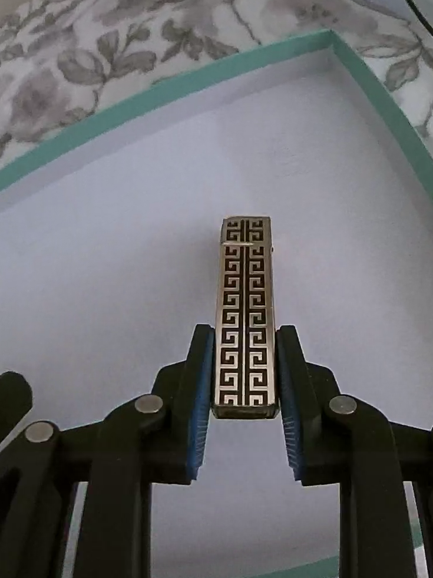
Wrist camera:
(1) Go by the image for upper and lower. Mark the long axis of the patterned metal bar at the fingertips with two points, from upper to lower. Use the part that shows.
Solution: (243, 216) and (244, 418)
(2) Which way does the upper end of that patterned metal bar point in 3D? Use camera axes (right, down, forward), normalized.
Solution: (0.04, -0.83, 0.56)
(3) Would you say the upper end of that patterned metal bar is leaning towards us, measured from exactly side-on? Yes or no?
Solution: no
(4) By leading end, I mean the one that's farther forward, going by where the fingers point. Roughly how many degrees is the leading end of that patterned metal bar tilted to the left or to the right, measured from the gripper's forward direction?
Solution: 0 degrees
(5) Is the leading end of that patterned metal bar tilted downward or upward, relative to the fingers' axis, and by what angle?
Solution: up by 33 degrees
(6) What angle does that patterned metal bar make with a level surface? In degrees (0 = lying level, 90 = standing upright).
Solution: 24 degrees
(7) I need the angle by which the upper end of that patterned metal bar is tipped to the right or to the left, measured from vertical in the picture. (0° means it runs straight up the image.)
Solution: 0 degrees
